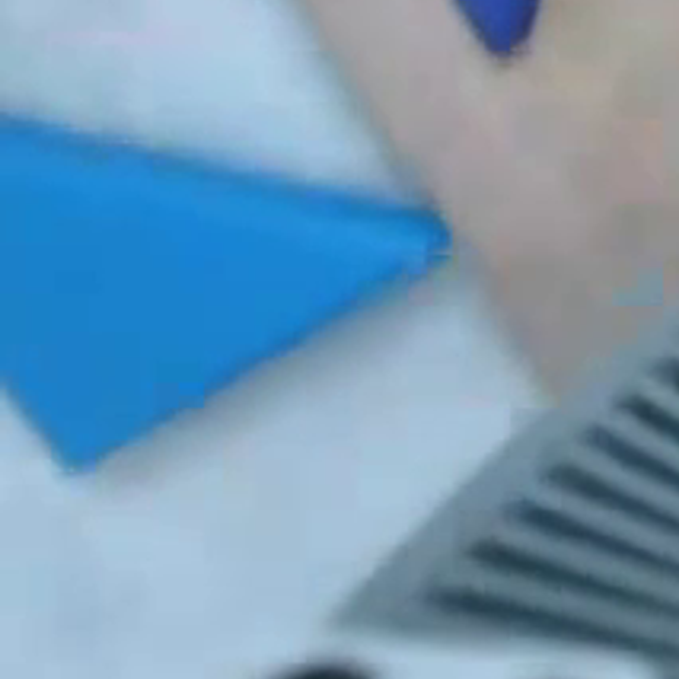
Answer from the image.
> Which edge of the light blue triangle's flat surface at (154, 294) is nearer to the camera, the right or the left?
right
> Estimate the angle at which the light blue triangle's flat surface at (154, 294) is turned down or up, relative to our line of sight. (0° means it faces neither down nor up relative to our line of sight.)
22° down
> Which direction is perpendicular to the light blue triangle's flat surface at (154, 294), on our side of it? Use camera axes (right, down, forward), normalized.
[-0.36, 0.37, -0.85]
